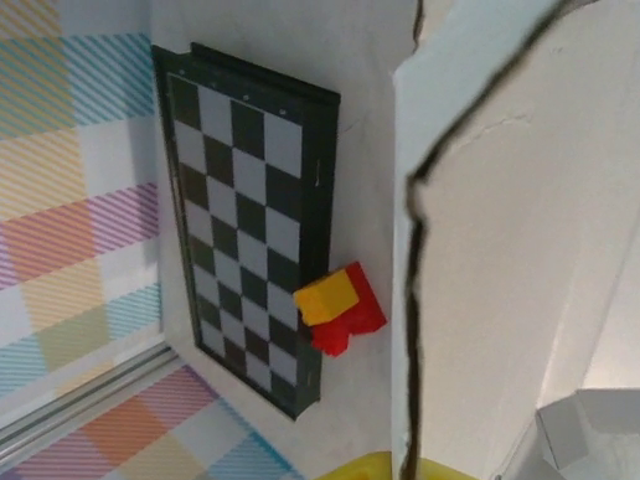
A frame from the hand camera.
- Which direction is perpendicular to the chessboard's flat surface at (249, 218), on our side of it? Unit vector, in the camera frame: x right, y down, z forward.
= (-0.68, 0.35, -0.65)
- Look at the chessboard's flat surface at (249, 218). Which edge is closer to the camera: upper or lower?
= upper
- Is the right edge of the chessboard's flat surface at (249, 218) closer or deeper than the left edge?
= closer
